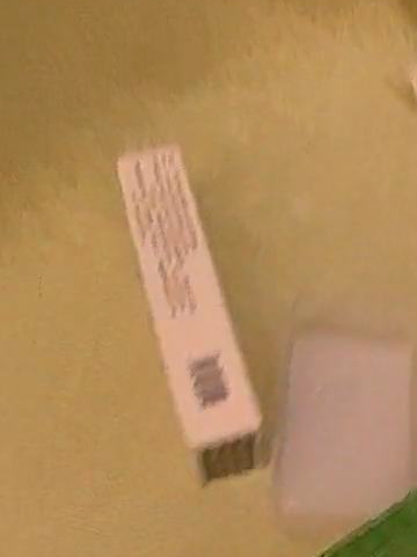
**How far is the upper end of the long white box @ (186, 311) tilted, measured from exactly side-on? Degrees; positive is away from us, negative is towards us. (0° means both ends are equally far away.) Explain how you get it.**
Ends: upper (143, 148); lower (235, 474)
Axis, lower to upper (right, down, forward): (-0.26, -0.85, 0.46)
Result: 27

